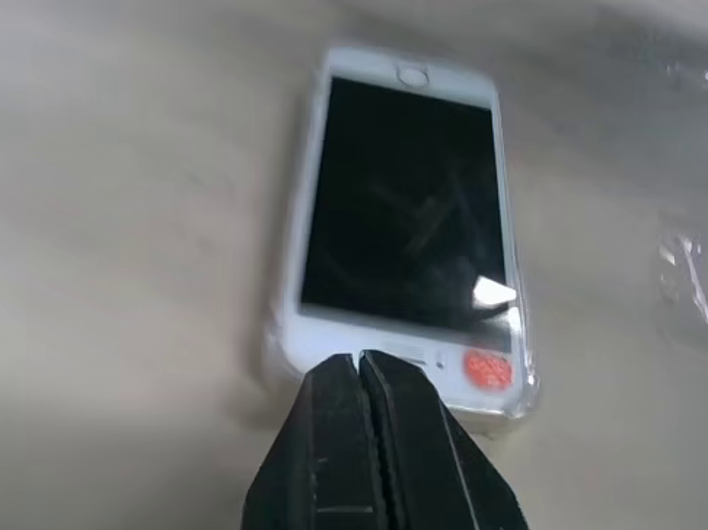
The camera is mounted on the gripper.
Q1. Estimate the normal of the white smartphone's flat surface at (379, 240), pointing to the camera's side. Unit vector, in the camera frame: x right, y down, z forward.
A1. [0.21, -0.64, -0.74]

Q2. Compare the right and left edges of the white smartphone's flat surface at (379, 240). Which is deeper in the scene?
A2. right

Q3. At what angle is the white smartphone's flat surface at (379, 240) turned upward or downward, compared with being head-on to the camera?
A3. 43 degrees up

